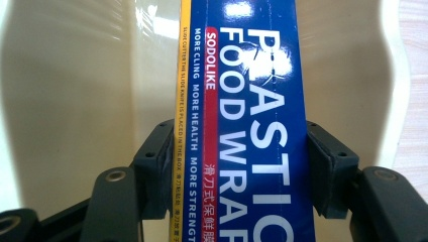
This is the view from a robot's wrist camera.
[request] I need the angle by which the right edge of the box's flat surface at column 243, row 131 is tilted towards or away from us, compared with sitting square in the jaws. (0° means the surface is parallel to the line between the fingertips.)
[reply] Away by 3°
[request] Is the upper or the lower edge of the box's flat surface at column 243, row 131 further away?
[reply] Upper
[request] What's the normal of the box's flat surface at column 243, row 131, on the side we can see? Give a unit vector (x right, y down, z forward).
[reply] x=0.05, y=-0.20, z=-0.98
